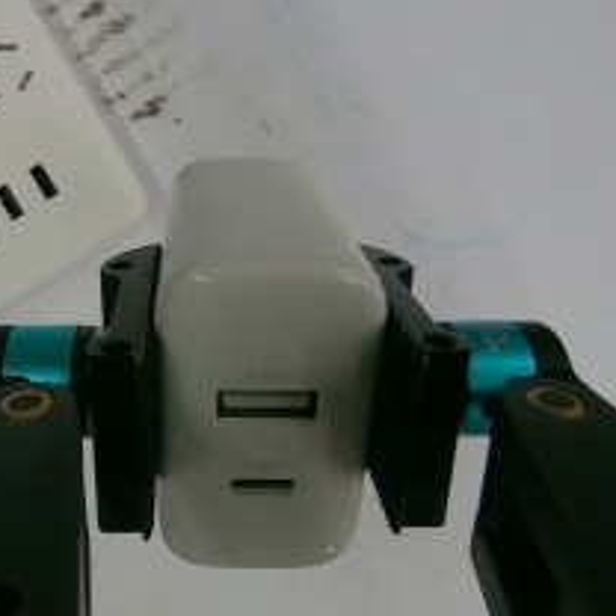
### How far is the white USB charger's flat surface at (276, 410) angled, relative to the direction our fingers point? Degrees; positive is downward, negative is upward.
1

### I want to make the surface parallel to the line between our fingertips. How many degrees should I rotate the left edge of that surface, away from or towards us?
turn it 1° away from us

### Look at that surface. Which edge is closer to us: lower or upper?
upper

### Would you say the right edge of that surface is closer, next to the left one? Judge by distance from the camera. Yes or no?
no

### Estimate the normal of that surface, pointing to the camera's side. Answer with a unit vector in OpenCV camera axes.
[0.19, 0.39, -0.90]

